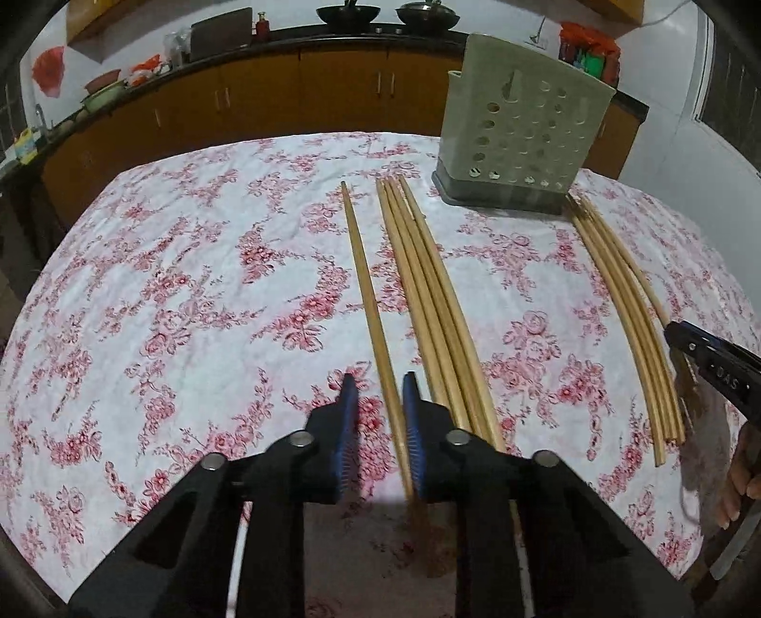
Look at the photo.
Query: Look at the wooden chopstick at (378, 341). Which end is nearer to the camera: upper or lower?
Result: the lower end
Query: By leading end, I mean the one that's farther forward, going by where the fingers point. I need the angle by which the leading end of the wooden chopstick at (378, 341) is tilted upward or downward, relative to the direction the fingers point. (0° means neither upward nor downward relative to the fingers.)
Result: upward by 38°
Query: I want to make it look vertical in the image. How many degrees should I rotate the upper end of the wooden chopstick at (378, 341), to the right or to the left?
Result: turn it to the right by 13°
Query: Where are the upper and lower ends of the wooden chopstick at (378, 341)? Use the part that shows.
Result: (343, 181) and (414, 499)
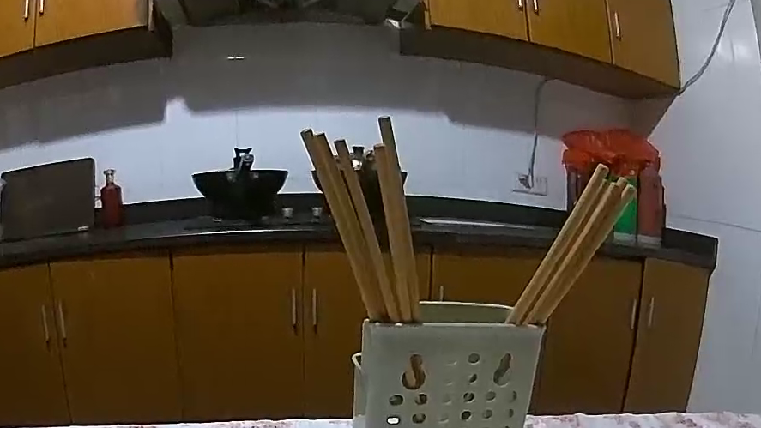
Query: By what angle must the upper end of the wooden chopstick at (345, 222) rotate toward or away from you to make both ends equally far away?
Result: turn it away from me by 15°
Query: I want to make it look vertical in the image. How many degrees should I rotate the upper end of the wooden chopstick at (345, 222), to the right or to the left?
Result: turn it to the right by 19°
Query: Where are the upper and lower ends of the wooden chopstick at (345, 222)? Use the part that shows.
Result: (310, 127) and (377, 319)
